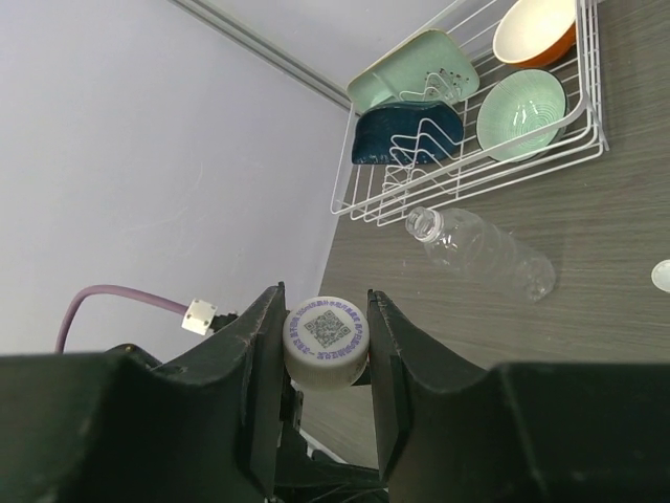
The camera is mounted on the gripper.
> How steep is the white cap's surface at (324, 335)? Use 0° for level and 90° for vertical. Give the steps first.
Normal (right, down, forward): x=0.04, y=-0.76, z=-0.65
Up: x=-0.80, y=-0.30, z=-0.52
Result: 57°
